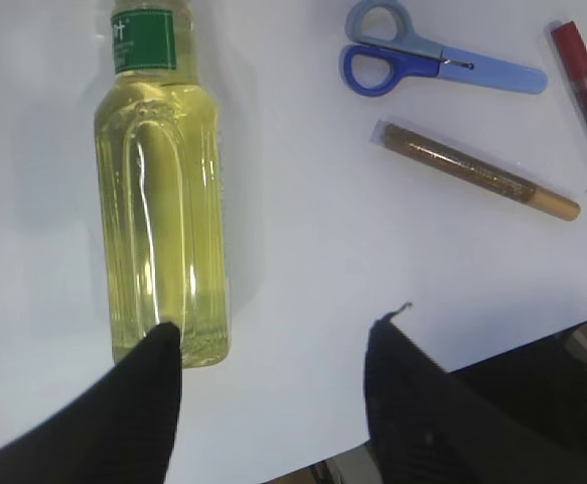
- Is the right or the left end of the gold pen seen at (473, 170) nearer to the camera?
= Left
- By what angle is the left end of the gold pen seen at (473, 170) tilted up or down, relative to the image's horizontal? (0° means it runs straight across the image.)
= Up by 23°
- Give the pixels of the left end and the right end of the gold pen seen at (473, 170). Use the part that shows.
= (381, 131) and (578, 215)
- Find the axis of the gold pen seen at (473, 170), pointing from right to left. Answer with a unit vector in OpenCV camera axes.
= x=-0.92, y=-0.36, z=-0.17
